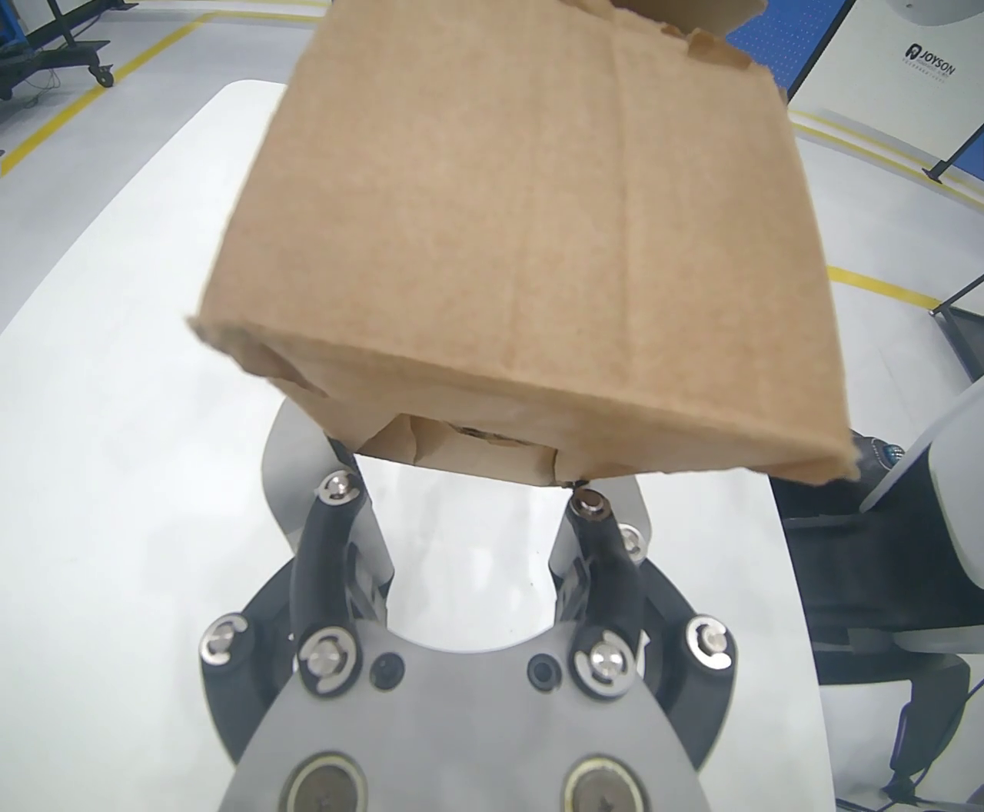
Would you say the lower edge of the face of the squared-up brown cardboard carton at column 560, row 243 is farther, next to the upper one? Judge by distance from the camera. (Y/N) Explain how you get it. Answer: Normal (right, down, forward): x=0.16, y=-0.24, z=-0.96
Result: N
